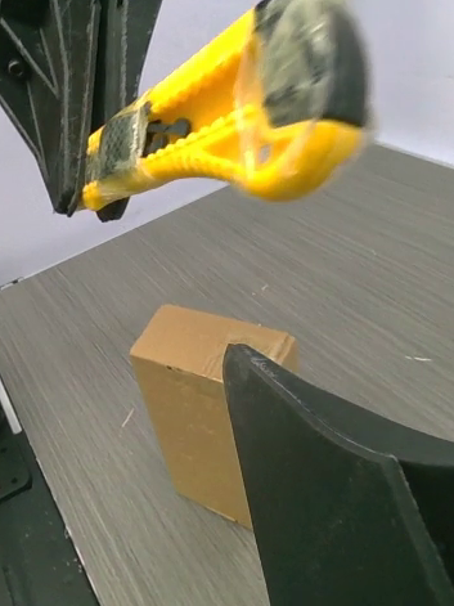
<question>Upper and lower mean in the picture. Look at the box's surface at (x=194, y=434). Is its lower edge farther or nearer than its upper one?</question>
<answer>Farther</answer>
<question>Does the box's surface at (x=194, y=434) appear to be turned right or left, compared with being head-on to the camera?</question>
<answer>Left</answer>
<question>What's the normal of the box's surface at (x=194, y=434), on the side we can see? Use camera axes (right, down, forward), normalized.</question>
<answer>(-0.40, 0.63, -0.67)</answer>
